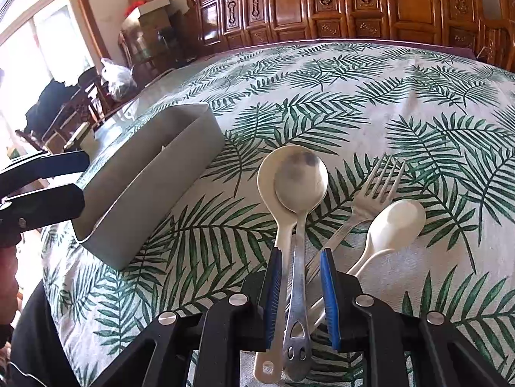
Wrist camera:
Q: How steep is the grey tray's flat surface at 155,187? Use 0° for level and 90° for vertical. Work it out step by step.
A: Normal (right, down, forward): [0.78, 0.25, -0.57]
Up: [-0.32, -0.65, -0.69]
Result: 89 deg
